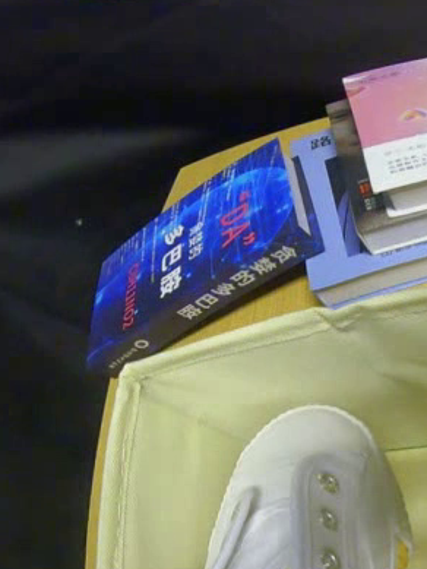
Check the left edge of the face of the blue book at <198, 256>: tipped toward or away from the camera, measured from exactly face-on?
Away.

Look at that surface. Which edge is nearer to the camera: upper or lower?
Lower.

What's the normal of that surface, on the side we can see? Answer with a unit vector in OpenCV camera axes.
x=-0.70, y=-0.47, z=-0.55

